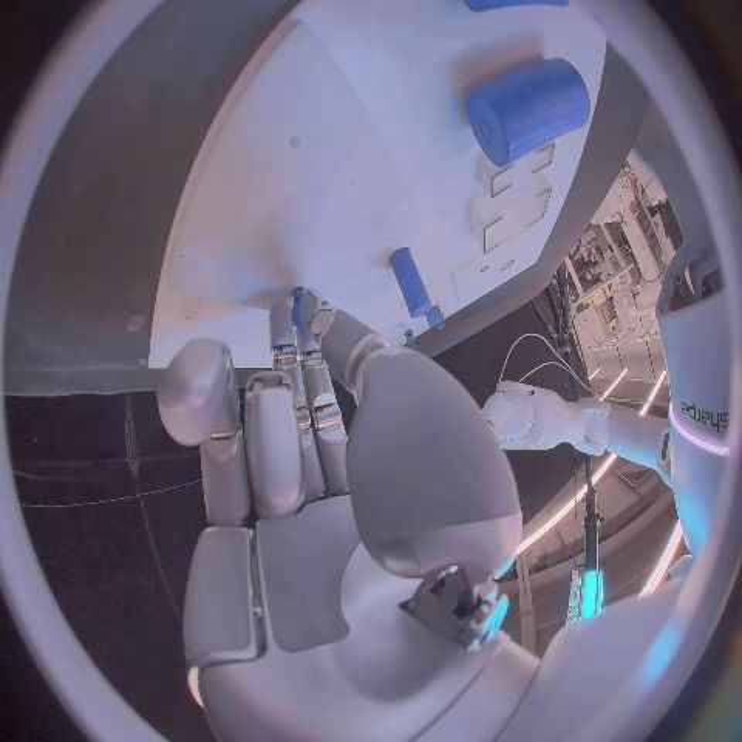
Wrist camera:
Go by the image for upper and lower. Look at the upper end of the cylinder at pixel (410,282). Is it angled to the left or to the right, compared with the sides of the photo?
left
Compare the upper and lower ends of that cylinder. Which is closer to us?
lower
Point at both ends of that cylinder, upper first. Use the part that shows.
(396,250) and (423,314)
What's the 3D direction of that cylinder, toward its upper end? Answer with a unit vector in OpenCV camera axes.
[-0.34, -0.91, 0.24]
